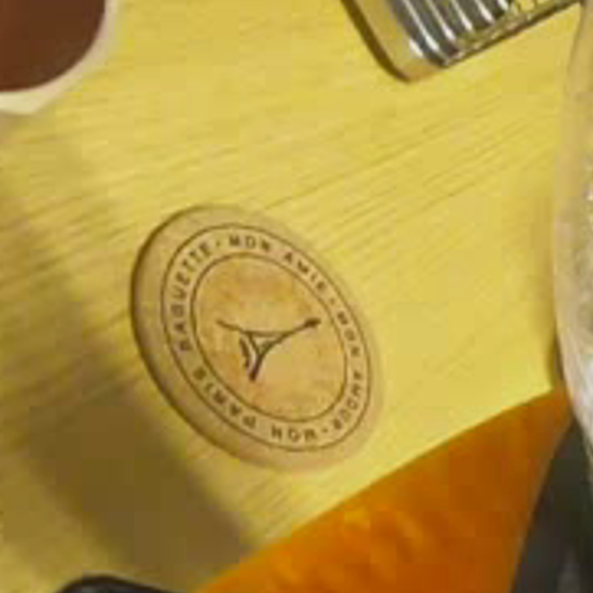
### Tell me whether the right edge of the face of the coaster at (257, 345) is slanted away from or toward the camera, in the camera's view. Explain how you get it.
Normal (right, down, forward): x=0.58, y=-0.38, z=-0.72
Result: Away

